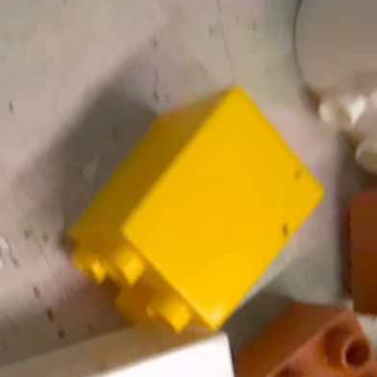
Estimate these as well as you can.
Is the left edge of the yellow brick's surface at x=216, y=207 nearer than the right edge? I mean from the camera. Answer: yes
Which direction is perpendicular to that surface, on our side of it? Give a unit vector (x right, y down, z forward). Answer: x=0.52, y=-0.01, z=-0.85
